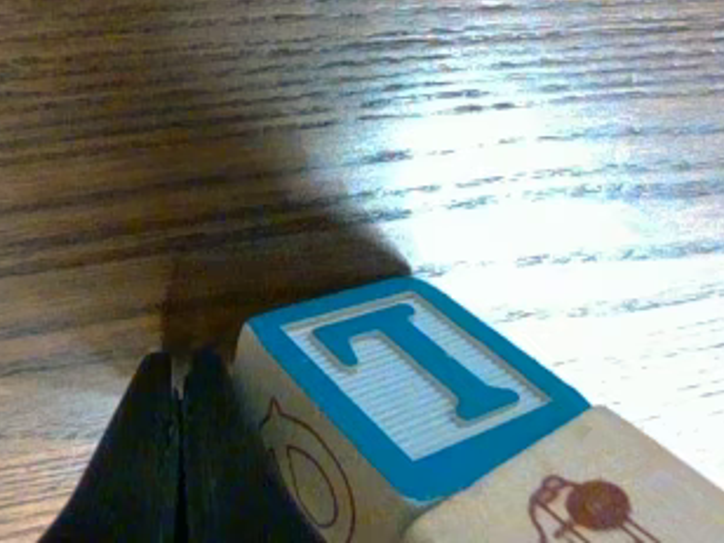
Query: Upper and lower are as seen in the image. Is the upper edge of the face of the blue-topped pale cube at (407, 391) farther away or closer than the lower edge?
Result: farther away
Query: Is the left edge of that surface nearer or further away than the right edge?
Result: nearer
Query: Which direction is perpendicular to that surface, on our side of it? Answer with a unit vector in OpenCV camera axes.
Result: x=0.14, y=-0.82, z=-0.55
